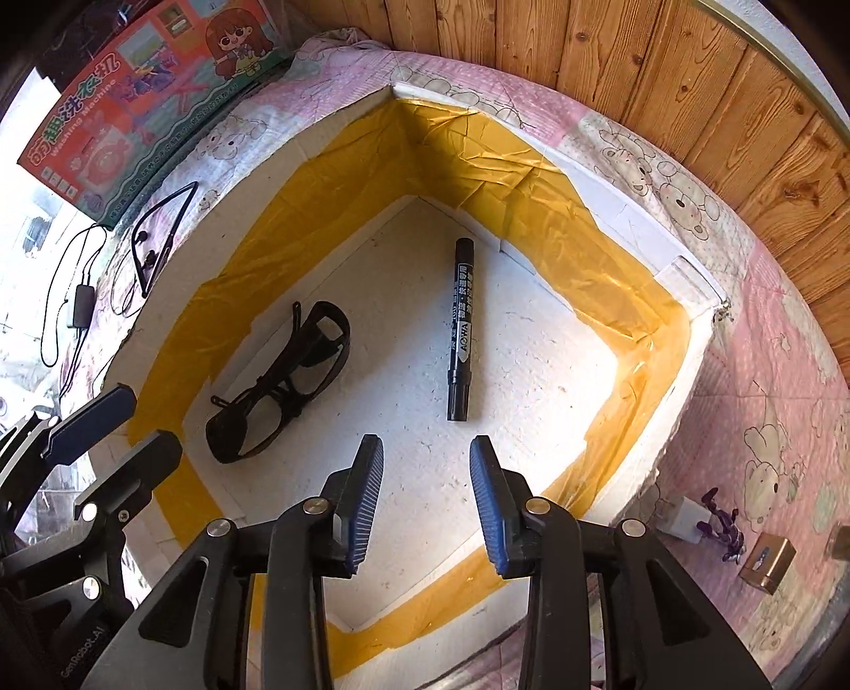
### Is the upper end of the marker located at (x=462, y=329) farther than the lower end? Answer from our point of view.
Yep.

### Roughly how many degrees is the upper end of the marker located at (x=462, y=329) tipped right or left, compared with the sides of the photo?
3° right.

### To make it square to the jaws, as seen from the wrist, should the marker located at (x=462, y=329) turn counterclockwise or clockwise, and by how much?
Turn it 5° counterclockwise.

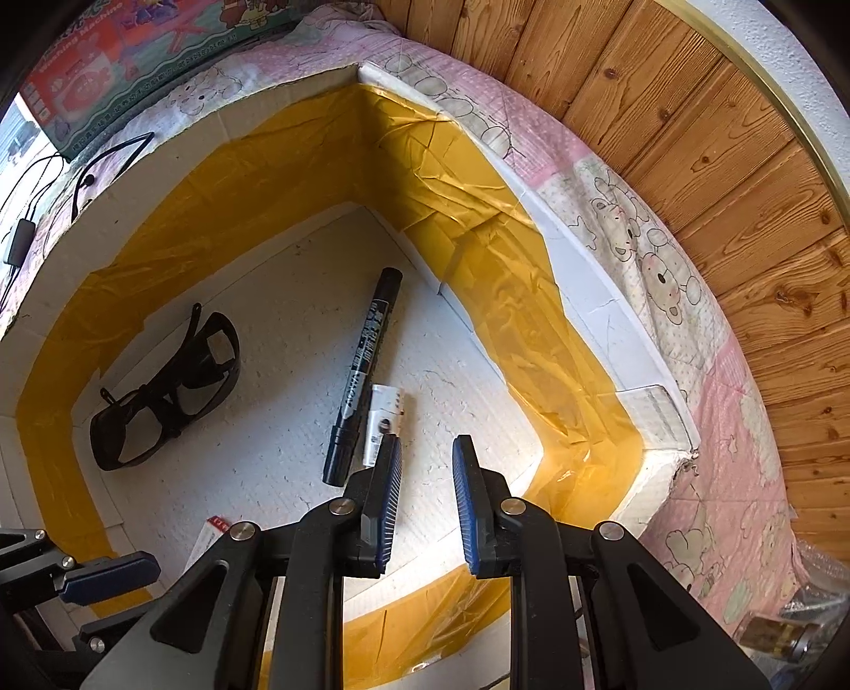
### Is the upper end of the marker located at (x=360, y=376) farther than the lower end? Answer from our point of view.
Yep.

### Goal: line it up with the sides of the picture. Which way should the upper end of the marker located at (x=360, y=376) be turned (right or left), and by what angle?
Turn it 15° left.

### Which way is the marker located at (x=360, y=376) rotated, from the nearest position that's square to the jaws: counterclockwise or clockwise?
Clockwise.

